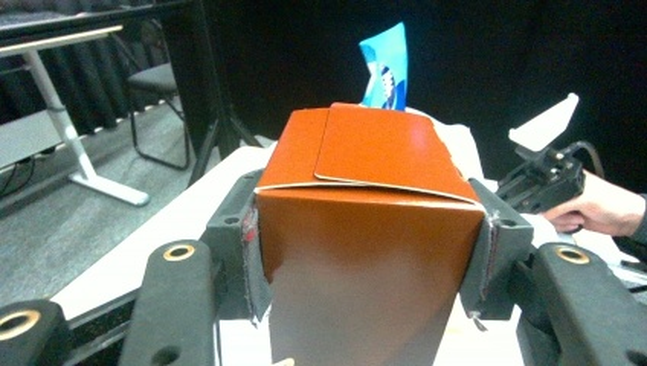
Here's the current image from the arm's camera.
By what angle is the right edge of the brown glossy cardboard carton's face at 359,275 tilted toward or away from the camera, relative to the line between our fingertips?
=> 3° toward
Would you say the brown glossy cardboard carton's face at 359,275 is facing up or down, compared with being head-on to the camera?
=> down
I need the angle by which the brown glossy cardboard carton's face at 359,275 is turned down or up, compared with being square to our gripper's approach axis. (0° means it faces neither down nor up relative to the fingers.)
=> 9° down
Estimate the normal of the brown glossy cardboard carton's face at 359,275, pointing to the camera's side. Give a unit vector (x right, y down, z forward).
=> (-0.06, 0.44, -0.90)
